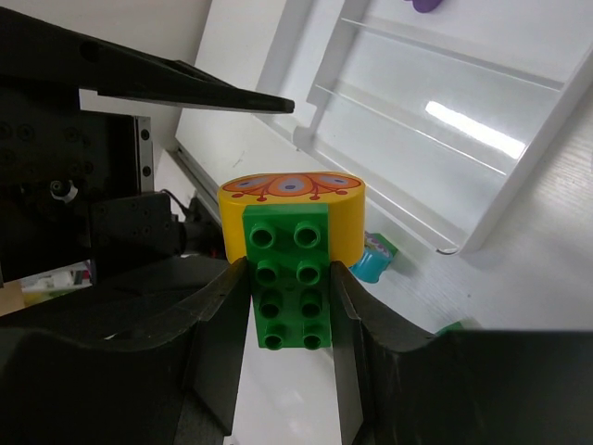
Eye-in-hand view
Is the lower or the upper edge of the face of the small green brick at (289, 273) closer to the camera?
the upper edge
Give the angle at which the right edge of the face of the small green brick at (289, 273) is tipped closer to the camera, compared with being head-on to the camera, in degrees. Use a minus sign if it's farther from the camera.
5
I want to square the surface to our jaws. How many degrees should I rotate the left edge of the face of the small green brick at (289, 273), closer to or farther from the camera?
turn it closer to the camera by 2 deg
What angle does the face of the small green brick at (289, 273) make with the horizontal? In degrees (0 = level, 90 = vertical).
48 deg
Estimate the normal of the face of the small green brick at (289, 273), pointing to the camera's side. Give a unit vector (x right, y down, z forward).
x=-0.06, y=0.37, z=-0.93
